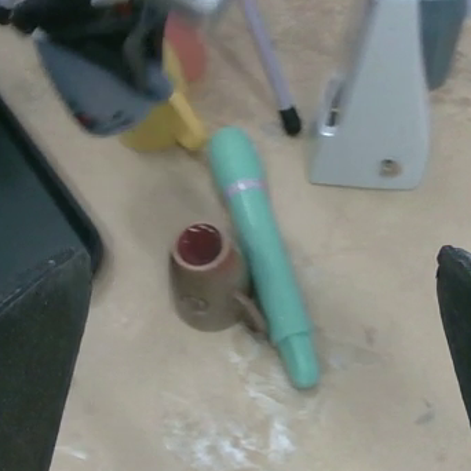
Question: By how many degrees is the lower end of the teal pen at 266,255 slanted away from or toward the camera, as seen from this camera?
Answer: Toward by 24 deg.

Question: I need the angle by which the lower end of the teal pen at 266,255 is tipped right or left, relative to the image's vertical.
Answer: Right by 18 deg.

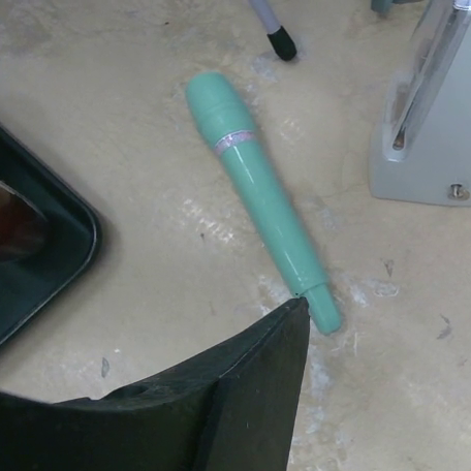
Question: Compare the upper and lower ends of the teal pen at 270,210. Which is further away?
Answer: Upper.

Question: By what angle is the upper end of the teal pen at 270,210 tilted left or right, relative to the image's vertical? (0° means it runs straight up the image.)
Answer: Left by 28 deg.

